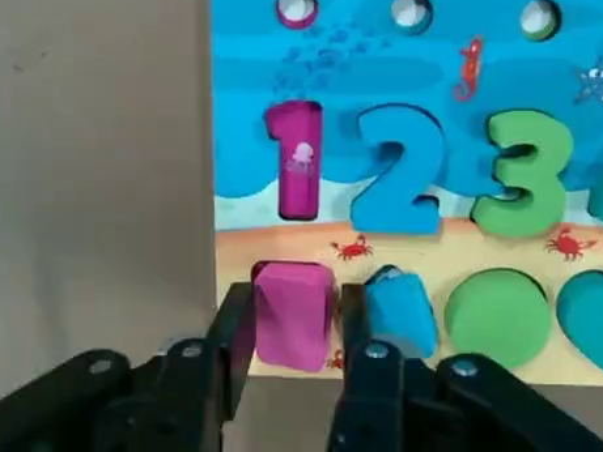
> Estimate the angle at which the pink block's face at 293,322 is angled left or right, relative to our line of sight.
11° left
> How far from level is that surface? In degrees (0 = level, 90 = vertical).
5°
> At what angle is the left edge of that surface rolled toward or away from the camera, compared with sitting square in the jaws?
5° away
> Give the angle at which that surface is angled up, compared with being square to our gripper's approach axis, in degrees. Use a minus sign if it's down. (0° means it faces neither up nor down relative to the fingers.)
-5
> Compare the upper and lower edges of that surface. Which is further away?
Lower
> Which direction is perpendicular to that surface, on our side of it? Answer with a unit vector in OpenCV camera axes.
[-0.15, 0.36, -0.92]
